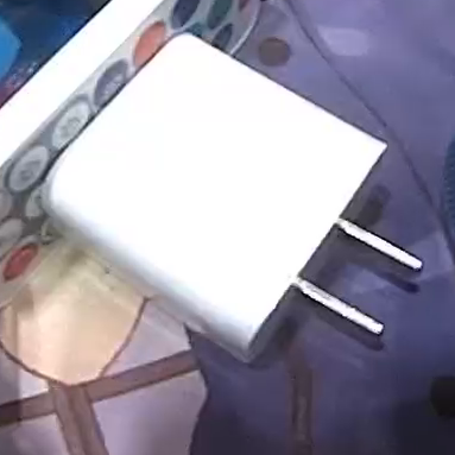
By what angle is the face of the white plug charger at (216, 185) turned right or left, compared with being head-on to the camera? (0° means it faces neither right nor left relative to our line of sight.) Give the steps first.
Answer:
Normal (right, down, forward): [0.02, -0.32, -0.95]
Result: 0°
